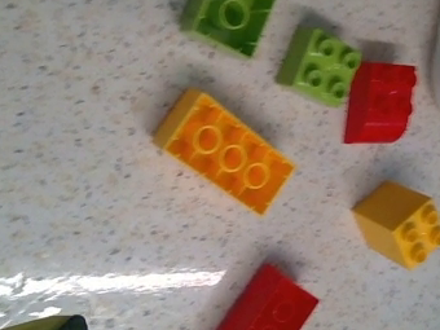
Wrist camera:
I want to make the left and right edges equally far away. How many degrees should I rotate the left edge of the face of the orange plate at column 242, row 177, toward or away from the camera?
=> turn it away from the camera by 27 degrees
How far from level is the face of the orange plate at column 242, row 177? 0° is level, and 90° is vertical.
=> 5 degrees
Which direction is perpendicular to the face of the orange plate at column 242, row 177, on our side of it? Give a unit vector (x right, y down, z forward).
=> (0.41, 0.15, -0.90)
